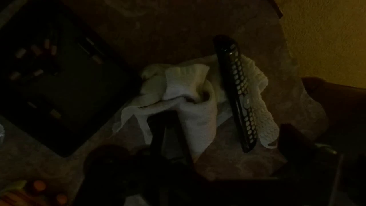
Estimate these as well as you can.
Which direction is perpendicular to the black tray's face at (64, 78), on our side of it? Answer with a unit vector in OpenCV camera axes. x=0.17, y=0.24, z=-0.96
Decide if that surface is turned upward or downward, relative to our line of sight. Down
